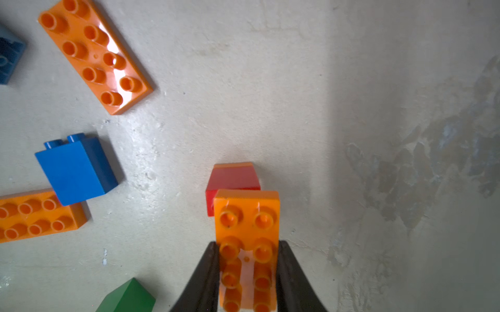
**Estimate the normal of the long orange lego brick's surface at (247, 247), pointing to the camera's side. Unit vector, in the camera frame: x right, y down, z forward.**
[-0.01, 0.14, -0.99]

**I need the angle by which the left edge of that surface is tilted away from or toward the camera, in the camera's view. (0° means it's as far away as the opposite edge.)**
Away by 2 deg.

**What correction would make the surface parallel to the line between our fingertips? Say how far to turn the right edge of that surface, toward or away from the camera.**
Turn it away from the camera by 1 deg.

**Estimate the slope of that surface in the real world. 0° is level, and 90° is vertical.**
9 deg.

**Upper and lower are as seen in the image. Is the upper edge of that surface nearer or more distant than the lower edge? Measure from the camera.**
Nearer.

